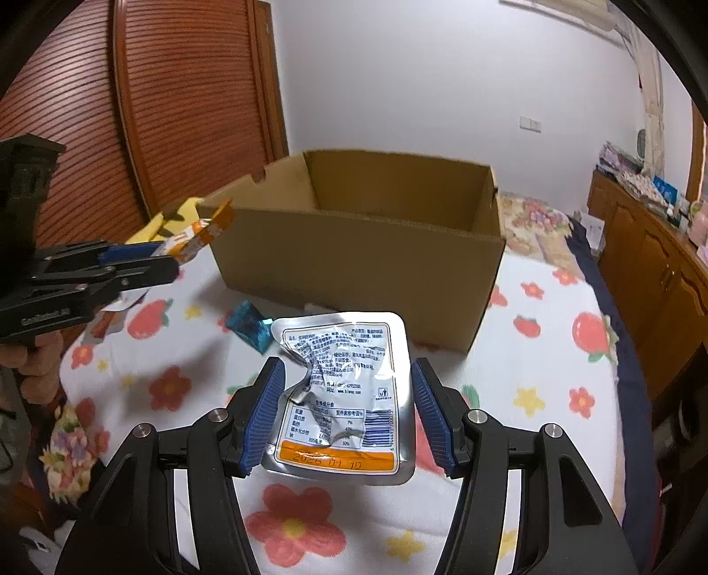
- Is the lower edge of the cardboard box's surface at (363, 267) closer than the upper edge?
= nope
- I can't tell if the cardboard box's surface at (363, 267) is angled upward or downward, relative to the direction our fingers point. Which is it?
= down
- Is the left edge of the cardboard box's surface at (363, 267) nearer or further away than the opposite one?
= further away
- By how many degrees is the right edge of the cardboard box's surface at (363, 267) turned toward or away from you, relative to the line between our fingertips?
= toward by 24°
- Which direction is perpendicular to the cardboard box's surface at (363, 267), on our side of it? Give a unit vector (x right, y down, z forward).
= x=-0.39, y=0.64, z=-0.67
